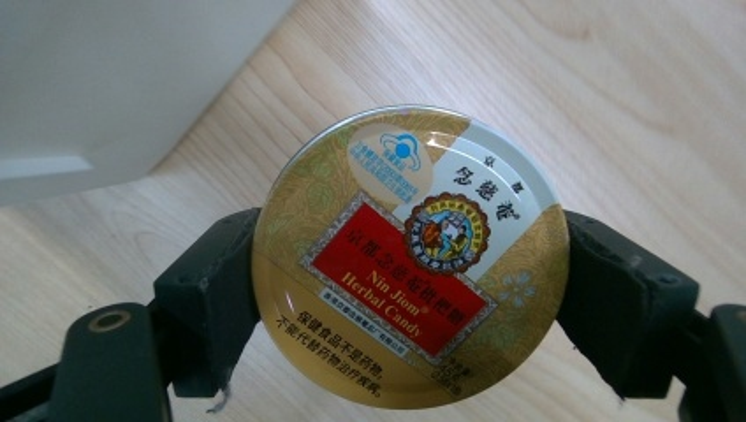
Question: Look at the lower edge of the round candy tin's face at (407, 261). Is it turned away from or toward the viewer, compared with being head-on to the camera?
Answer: Away from the viewer.

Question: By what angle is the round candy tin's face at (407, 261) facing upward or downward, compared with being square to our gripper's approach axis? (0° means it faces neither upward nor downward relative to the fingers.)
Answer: Upward by 5°.

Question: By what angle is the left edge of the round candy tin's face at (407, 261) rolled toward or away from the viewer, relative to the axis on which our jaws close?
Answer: Toward the viewer by 1°.

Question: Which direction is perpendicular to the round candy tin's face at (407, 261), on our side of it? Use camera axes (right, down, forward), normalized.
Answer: x=0.02, y=0.22, z=-0.98

